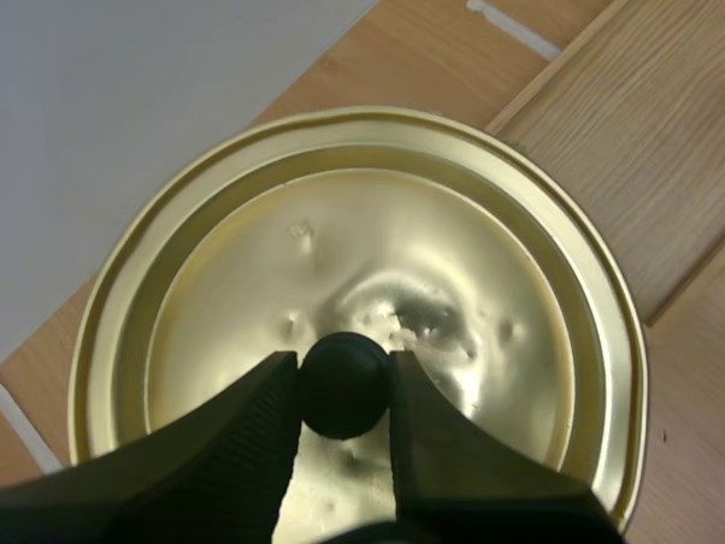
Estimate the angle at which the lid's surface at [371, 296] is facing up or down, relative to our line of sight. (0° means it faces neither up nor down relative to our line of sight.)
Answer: up by 2°
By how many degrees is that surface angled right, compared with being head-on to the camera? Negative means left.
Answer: -7
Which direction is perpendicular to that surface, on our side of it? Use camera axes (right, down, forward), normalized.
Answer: [-0.15, -0.09, -0.99]
